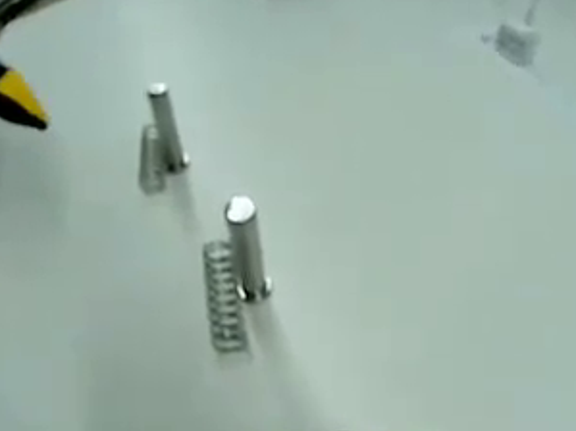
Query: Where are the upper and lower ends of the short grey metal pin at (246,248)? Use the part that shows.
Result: (237,196) and (256,300)
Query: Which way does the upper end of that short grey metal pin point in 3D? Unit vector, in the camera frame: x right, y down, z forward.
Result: [-0.02, -0.66, -0.75]
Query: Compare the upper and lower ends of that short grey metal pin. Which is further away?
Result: lower
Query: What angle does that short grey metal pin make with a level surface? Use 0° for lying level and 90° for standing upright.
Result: 89°
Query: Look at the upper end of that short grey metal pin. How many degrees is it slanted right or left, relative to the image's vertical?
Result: 10° left
